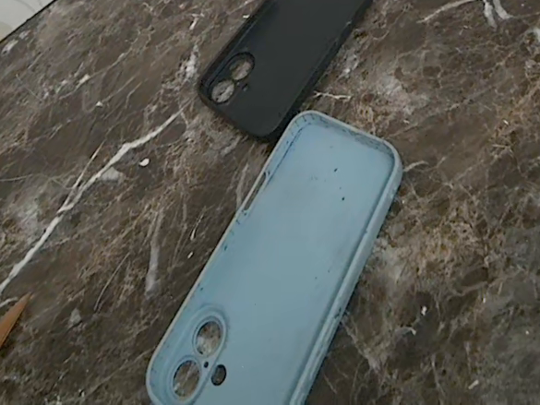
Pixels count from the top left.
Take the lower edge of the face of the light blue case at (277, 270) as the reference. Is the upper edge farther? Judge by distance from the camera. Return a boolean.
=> True
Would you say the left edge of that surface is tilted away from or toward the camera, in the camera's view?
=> Away.
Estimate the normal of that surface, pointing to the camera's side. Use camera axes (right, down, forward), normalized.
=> (-0.38, -0.44, -0.81)
